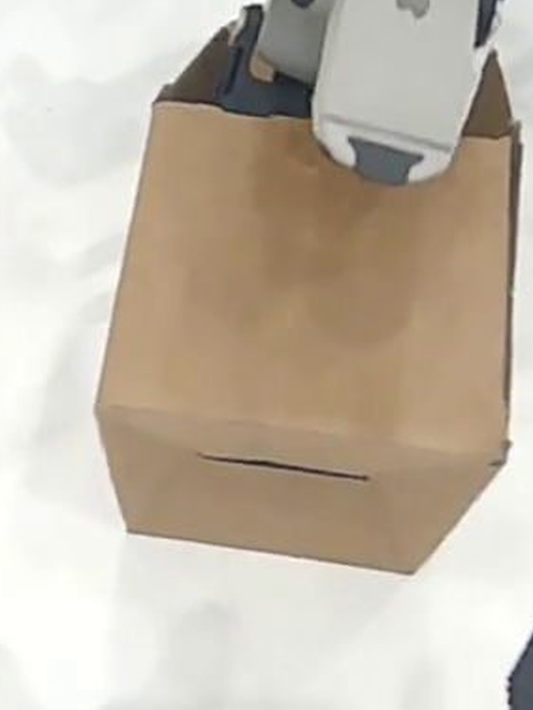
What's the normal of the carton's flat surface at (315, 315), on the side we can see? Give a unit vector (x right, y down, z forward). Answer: x=0.07, y=-0.45, z=-0.89
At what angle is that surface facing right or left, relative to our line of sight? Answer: 7 degrees right.
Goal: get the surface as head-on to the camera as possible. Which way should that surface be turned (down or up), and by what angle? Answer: Turn it 29 degrees down.
